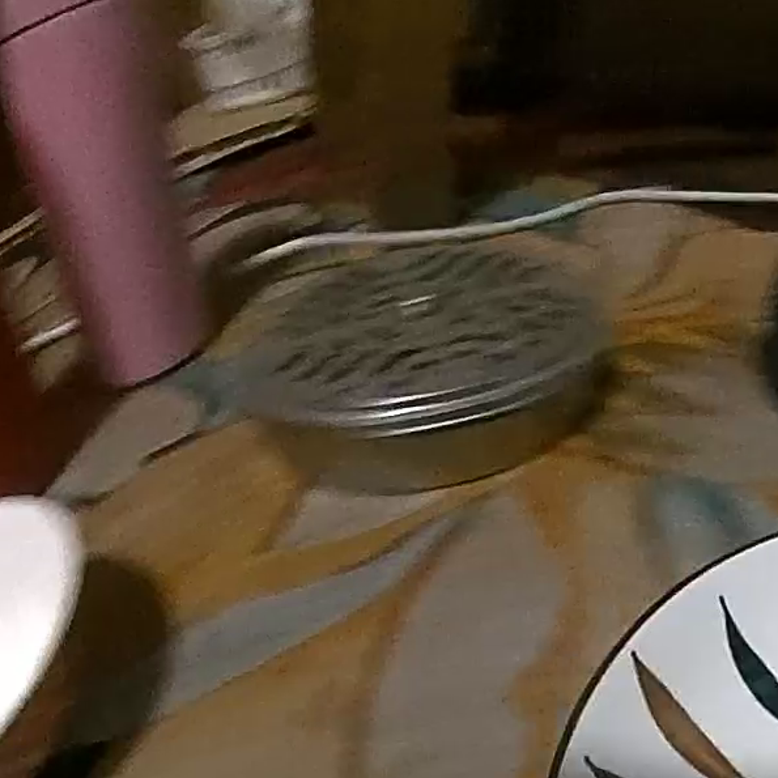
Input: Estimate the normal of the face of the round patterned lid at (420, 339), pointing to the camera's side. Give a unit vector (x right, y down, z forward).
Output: x=-0.14, y=-0.83, z=-0.54
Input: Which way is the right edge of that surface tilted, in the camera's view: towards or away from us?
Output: towards us
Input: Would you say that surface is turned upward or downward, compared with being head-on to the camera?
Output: upward
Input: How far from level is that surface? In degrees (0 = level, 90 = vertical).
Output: 1°
